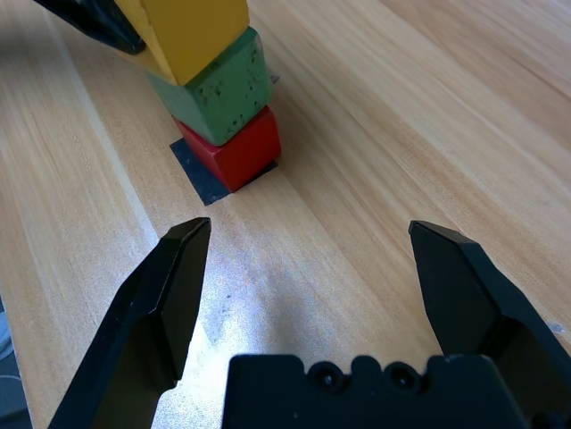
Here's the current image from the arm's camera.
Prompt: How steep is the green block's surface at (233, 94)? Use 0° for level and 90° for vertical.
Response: 88°

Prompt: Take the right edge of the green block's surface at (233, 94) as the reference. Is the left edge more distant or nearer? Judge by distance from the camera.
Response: Nearer

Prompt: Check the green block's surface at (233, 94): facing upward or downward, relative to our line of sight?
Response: Down

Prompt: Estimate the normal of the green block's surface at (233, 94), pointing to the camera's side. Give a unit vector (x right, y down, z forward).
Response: [0.72, 0.56, -0.41]

